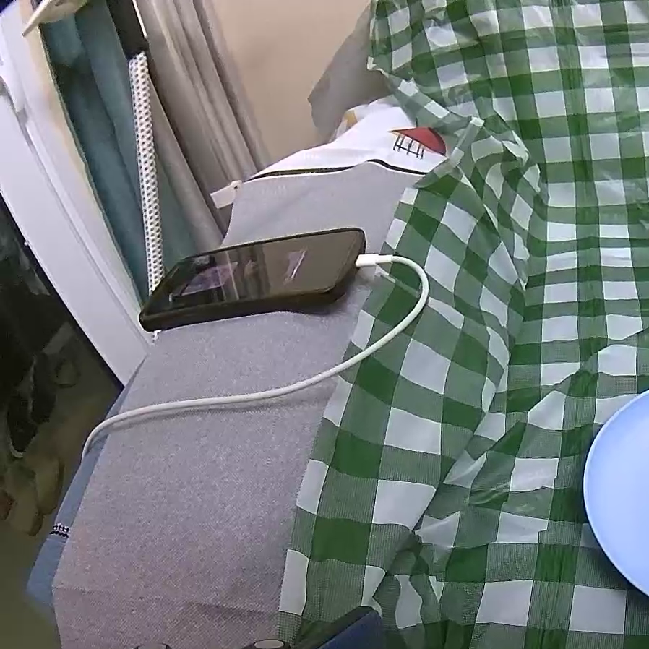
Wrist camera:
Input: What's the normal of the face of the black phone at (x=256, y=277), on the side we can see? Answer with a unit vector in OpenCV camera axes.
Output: [-0.27, -0.76, -0.59]
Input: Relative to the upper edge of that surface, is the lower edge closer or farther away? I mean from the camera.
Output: Closer.
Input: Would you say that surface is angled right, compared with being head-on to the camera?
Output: Nope.
